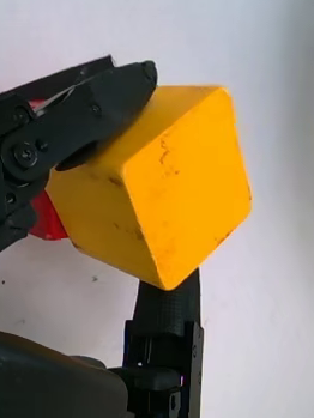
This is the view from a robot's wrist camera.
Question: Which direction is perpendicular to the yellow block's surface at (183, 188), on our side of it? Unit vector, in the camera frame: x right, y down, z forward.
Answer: (0.77, 0.08, -0.63)

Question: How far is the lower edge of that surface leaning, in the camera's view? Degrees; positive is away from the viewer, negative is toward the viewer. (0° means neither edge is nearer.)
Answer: 6

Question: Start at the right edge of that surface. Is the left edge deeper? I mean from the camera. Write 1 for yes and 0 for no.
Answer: 0

